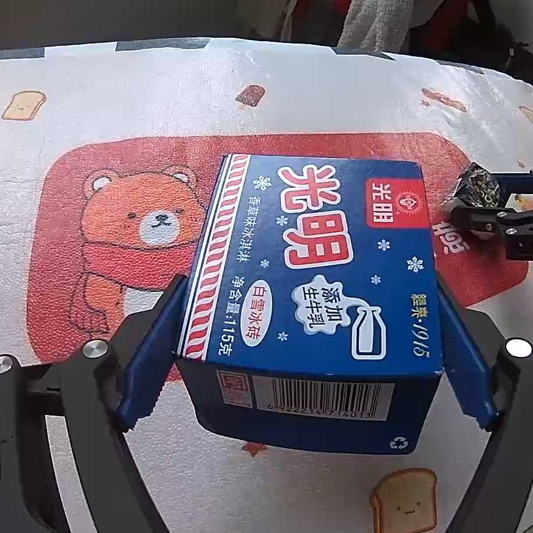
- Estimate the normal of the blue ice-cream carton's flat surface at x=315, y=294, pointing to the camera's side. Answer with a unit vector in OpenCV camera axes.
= (-0.10, -0.53, -0.84)
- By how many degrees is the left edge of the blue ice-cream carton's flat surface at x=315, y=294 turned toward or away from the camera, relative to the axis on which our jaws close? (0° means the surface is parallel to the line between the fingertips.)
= 2 degrees away.
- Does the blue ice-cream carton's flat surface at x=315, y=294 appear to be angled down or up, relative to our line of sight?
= Up.
